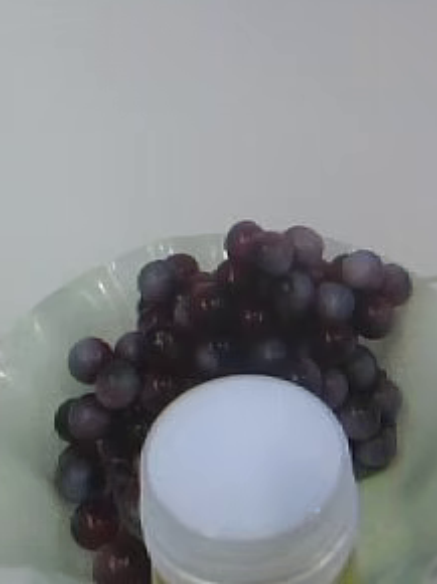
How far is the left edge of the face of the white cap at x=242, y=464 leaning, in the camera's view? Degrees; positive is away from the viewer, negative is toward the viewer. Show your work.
Normal (right, down, forward): [-0.07, -0.71, -0.70]
Result: 4
